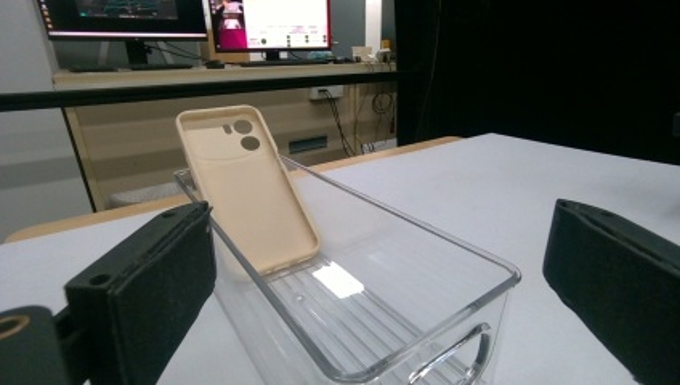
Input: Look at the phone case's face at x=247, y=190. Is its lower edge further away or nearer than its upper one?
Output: Nearer
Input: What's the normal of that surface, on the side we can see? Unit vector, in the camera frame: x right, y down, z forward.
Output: (0.32, -0.55, -0.77)
